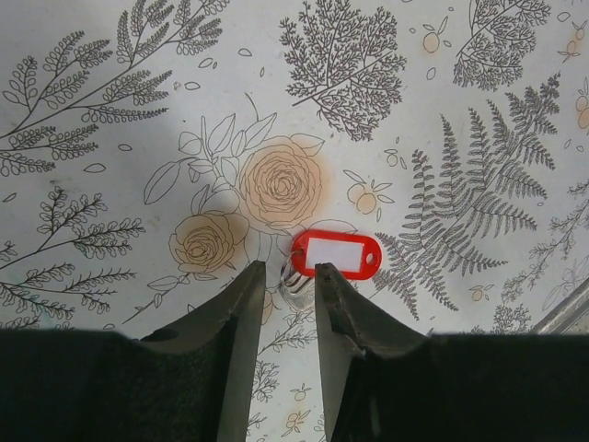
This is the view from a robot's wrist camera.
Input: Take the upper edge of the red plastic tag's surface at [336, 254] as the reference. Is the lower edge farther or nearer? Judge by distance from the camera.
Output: Farther.
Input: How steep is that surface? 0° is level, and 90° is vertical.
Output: 1°.
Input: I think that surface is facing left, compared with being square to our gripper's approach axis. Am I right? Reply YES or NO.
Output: NO
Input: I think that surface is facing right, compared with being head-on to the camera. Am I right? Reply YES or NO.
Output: YES
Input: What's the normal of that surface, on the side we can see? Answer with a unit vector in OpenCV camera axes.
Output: [0.34, 0.18, -0.92]
